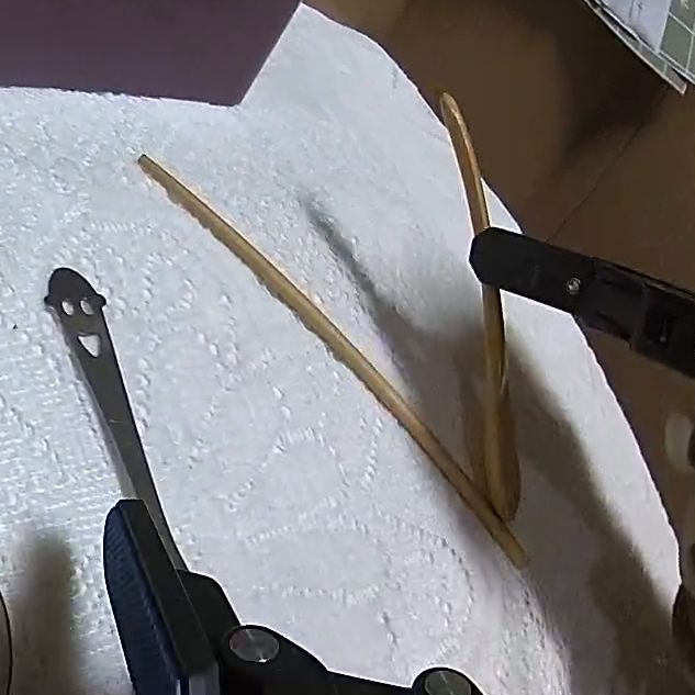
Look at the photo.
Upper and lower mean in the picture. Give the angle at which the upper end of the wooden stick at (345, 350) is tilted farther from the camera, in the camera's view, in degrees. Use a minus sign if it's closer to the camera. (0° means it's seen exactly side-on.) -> -5
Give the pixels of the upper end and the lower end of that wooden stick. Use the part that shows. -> (140, 156) and (525, 562)
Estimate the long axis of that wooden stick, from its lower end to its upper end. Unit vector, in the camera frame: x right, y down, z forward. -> x=-0.71, y=-0.70, z=-0.07
